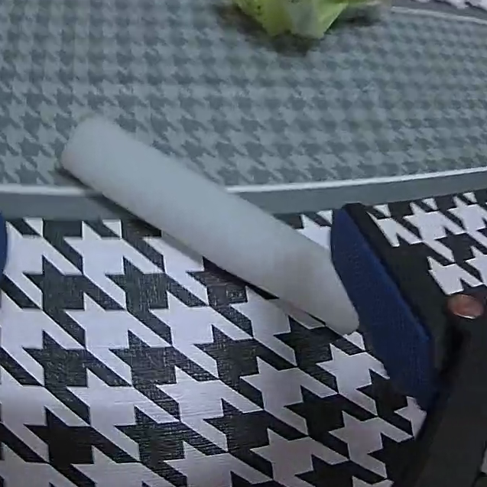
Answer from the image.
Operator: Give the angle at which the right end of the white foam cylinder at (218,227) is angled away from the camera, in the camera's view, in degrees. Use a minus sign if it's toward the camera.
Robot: 0
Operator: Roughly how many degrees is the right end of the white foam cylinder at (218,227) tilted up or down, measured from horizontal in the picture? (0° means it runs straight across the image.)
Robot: 32° down
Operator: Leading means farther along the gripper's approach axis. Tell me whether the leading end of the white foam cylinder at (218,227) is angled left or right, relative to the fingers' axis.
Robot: left
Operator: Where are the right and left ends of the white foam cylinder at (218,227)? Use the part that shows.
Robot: (367,313) and (74,132)
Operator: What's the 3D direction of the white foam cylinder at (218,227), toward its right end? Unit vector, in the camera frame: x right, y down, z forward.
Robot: (0.85, 0.53, 0.06)
